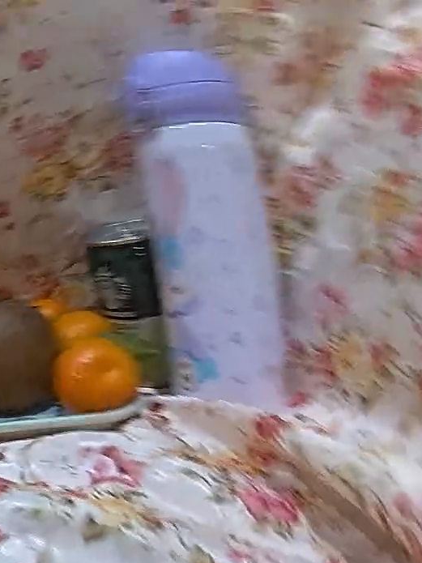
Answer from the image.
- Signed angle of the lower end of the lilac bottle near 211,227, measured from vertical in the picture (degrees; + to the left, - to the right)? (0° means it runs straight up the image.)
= -9
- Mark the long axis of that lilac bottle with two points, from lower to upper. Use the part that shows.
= 230,409 and 172,49
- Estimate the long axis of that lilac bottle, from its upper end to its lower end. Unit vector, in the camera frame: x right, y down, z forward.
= [0.09, 0.99, 0.06]
